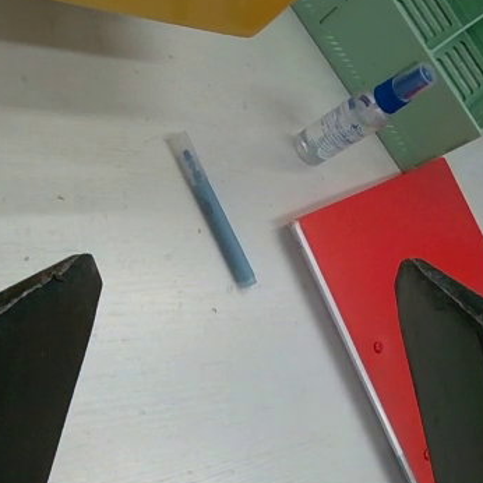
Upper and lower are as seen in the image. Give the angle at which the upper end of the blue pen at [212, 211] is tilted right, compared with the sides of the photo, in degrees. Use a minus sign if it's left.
-26
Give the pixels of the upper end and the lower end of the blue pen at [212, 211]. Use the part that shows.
[175, 134] and [249, 286]
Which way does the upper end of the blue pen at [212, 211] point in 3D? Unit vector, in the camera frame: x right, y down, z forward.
x=-0.44, y=-0.90, z=0.06
